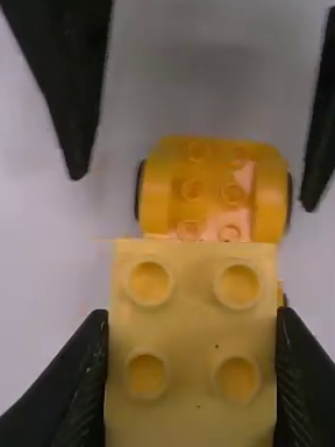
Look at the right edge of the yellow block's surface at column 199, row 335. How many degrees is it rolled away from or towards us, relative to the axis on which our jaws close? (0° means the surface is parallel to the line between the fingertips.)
Towards us by 1 degree
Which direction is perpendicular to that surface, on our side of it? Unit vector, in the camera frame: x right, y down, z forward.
(-0.05, -0.06, -1.00)
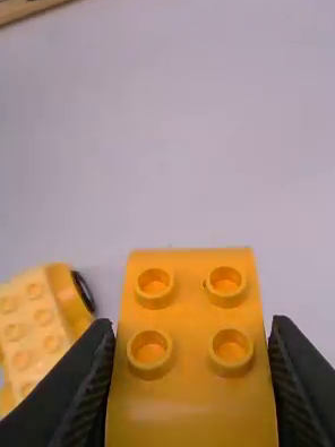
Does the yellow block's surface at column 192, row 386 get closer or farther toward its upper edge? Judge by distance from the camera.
Farther
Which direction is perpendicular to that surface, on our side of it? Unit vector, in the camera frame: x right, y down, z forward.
(-0.05, -0.64, -0.77)
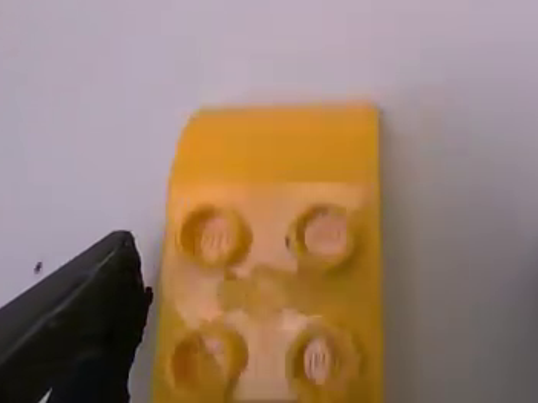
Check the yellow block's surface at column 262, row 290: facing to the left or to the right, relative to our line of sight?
To the left
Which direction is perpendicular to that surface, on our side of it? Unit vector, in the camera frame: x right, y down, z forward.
(-0.16, -0.08, -0.98)
